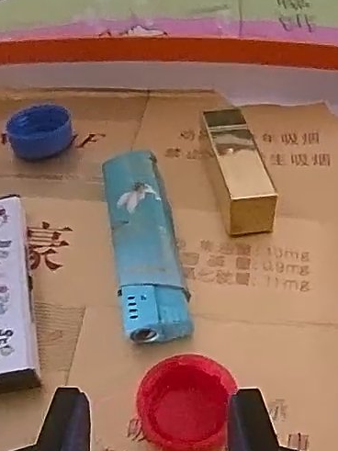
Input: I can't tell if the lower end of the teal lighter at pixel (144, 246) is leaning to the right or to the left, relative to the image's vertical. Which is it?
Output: Right
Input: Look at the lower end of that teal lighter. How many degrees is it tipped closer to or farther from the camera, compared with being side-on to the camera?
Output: Closer by 39°
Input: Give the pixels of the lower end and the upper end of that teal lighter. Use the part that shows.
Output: (161, 341) and (127, 151)
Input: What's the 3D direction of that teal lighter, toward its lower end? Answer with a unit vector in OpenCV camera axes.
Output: (0.17, 0.76, -0.63)
